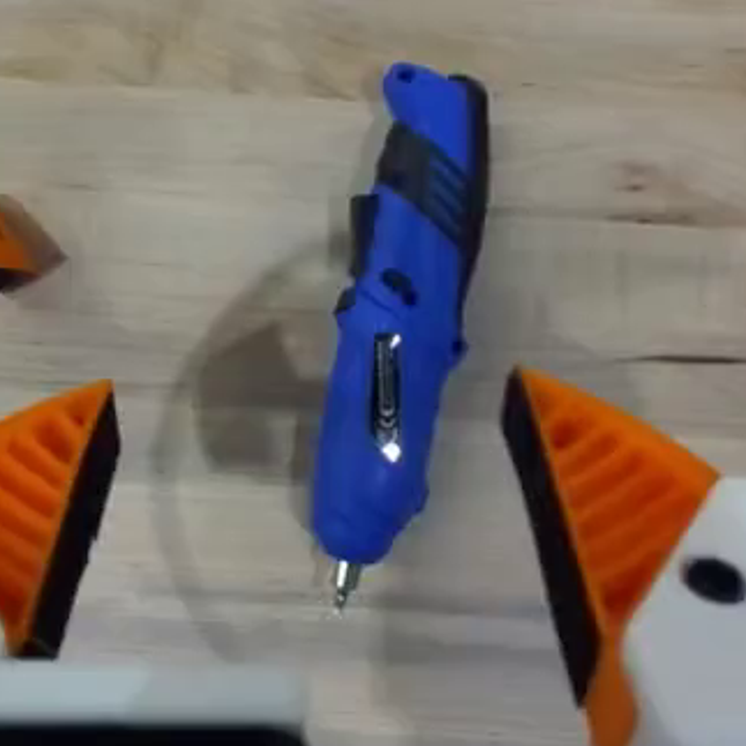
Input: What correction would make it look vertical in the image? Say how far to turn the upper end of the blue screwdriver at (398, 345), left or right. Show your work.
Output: Ends: upper (458, 71); lower (339, 611)
Result: Turn it 12 deg left.
